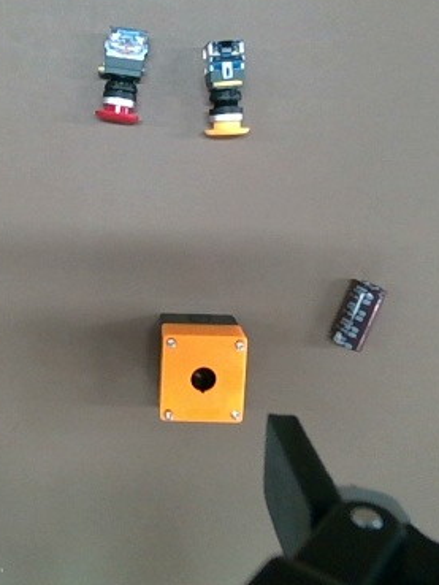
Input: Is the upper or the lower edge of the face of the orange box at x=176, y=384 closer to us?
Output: upper
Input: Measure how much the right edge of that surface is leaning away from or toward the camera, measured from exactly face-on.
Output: 2° away
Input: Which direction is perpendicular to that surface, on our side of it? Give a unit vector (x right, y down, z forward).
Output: [0.10, 0.26, -0.96]
